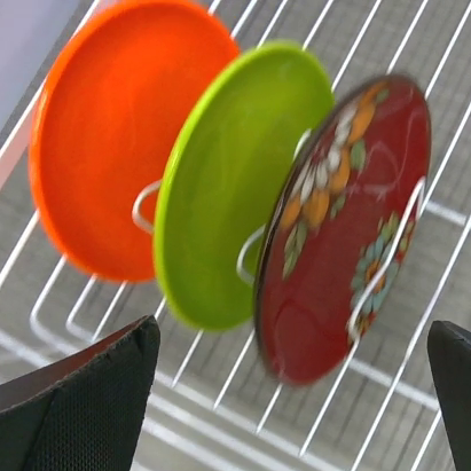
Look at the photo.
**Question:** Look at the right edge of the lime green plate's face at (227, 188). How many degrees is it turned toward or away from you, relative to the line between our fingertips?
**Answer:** 56 degrees away from me

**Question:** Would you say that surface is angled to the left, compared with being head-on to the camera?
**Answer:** no

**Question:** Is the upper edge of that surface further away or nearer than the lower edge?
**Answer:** nearer

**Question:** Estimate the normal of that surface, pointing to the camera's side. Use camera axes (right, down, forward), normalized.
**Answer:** [0.75, 0.30, -0.59]

